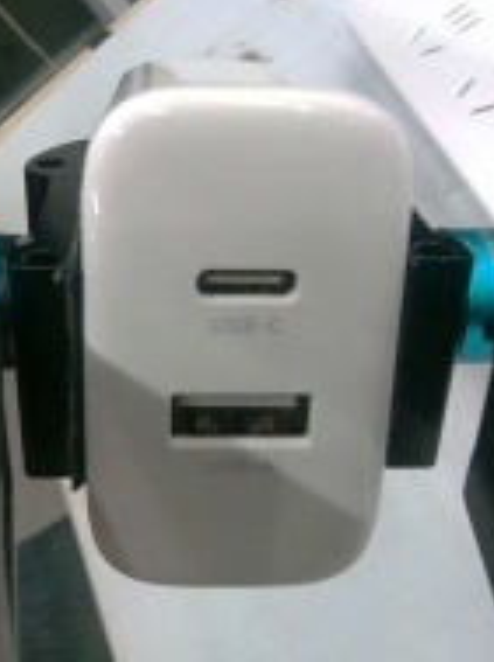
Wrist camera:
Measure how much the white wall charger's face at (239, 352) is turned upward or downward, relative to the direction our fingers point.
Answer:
3° up.
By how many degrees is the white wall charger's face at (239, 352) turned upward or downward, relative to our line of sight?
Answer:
23° down.
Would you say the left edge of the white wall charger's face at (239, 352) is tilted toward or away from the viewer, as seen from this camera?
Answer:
Toward.
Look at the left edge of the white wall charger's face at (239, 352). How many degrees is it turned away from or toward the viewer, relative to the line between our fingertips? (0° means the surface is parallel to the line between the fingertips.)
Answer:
1° toward.
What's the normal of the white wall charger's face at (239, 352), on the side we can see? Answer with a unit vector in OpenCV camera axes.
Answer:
x=0.15, y=0.37, z=-0.92
